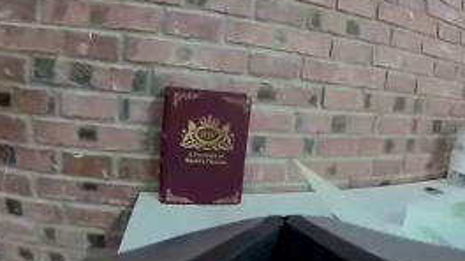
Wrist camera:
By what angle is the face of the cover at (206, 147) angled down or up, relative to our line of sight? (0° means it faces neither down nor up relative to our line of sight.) down by 16°
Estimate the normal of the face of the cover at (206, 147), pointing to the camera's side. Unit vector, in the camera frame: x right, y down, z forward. (0.14, 0.22, -0.97)
